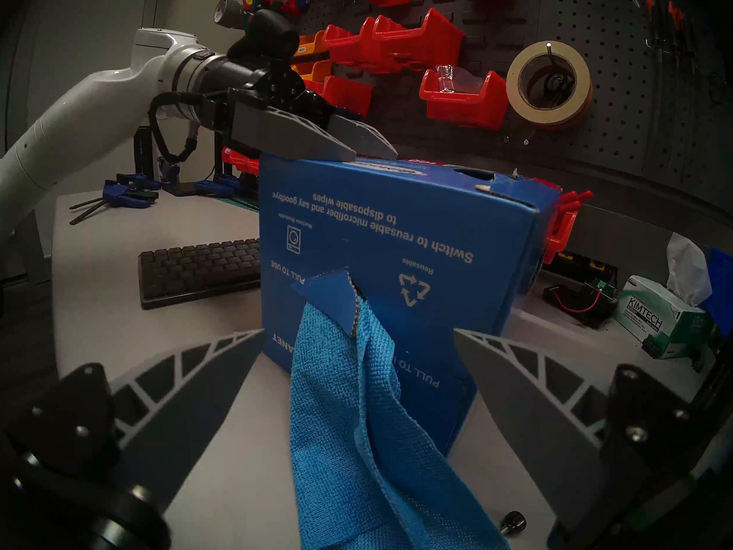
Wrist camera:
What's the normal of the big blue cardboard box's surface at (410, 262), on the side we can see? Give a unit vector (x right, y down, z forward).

x=-0.59, y=0.27, z=-0.76

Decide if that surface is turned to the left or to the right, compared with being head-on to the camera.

Left.

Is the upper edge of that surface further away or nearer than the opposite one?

Nearer.

